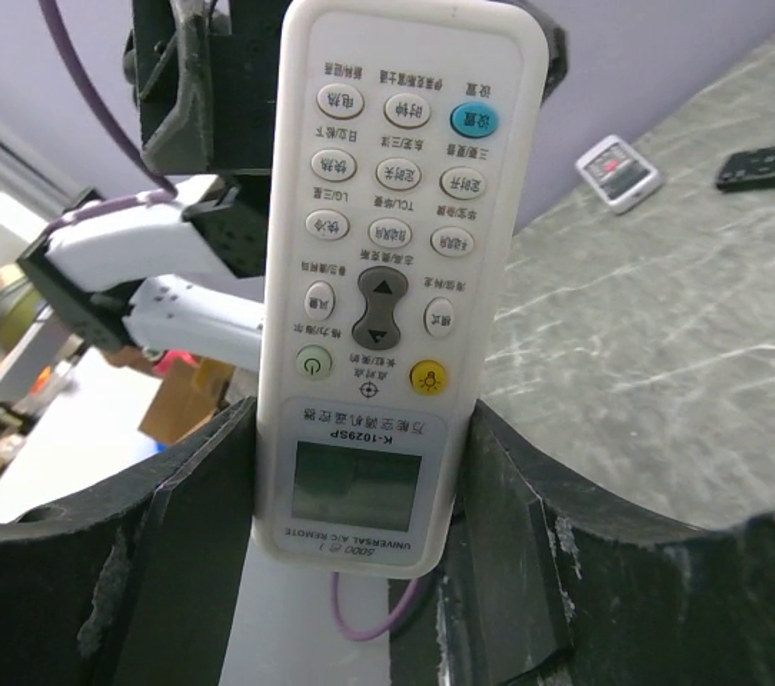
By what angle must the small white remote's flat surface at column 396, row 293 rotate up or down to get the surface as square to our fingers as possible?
turn it 34° down

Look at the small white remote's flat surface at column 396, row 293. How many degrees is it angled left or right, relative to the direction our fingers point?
2° right

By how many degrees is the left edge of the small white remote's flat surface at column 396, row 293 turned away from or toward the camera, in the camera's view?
3° toward the camera

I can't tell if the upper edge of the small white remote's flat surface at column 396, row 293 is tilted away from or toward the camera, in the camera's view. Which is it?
toward the camera

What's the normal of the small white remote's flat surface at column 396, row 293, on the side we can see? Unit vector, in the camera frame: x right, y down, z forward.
[0.03, 0.29, -0.96]

